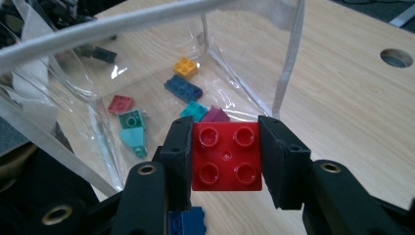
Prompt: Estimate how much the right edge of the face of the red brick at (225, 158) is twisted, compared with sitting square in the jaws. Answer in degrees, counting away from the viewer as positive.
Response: -2

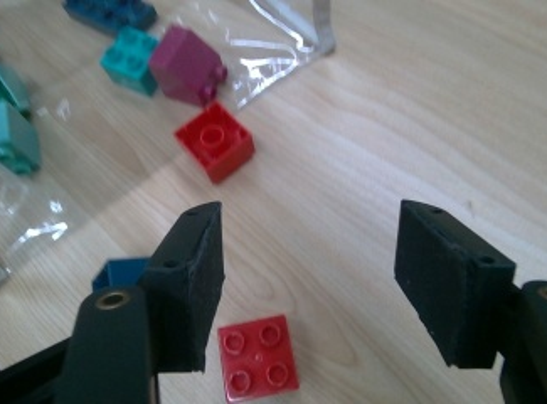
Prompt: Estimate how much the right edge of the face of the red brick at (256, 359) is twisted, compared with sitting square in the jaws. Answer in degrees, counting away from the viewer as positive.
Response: -3

